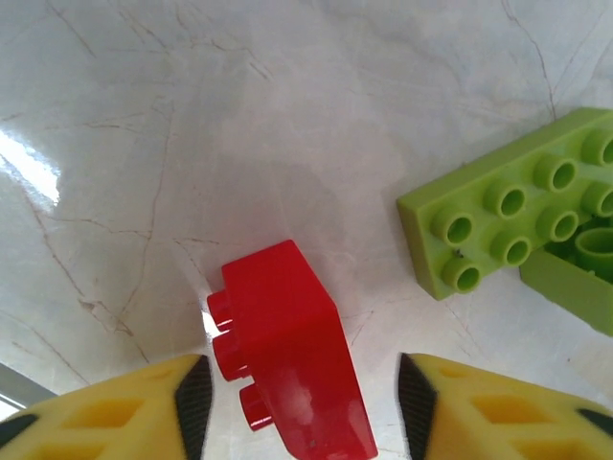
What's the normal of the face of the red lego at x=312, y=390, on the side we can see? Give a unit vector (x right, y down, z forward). x=0.27, y=0.37, z=-0.89
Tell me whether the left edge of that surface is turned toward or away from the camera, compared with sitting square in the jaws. Toward the camera
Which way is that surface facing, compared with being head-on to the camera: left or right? Right
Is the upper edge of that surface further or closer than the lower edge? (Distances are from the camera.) Closer
